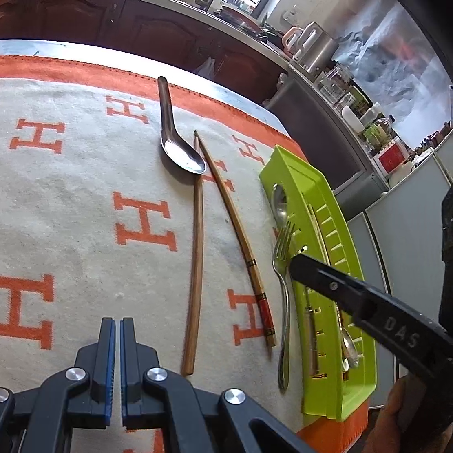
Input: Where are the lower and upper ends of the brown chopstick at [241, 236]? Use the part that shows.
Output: [272, 346] and [194, 131]
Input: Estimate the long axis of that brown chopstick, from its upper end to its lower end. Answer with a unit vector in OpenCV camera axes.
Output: [0.32, 0.87, -0.38]
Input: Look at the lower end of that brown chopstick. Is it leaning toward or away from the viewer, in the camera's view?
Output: Toward
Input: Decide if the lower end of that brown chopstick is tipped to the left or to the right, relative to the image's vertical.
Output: Right
